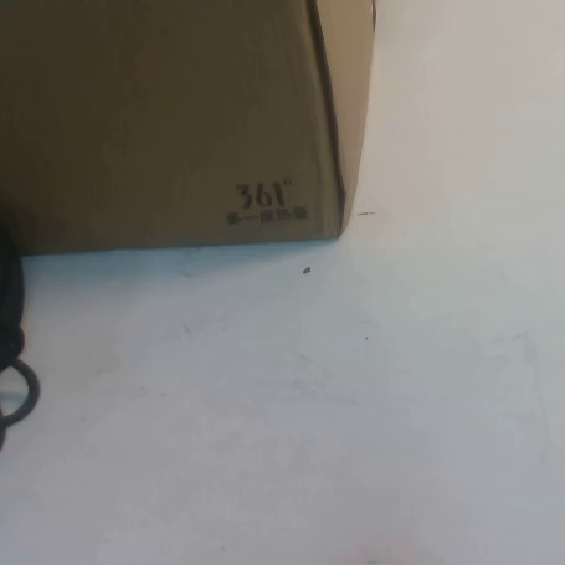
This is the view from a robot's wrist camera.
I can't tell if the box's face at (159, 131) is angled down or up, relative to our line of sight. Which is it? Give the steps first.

Normal (right, down, forward): (-0.11, 0.76, -0.64)
Result: Down.

